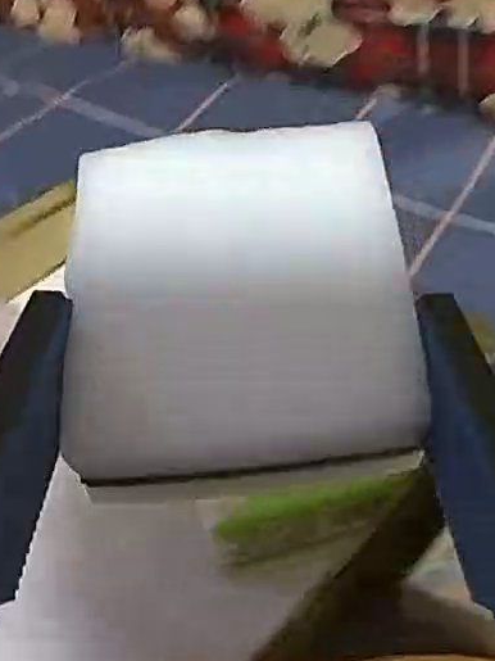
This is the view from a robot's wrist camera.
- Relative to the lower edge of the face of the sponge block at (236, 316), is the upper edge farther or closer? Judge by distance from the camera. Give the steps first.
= Normal (right, down, forward): (-0.11, -0.40, -0.91)
Result: Farther.
